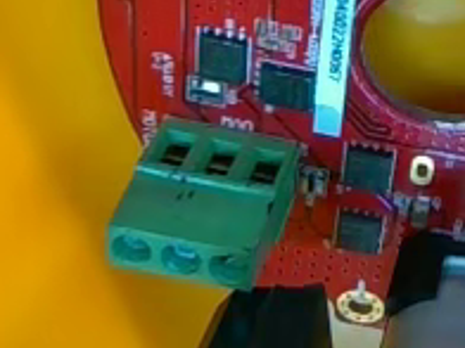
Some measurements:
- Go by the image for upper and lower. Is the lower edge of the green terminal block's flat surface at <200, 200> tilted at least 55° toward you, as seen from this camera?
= No.
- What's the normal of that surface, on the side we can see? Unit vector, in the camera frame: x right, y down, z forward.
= (0.03, -0.60, -0.80)
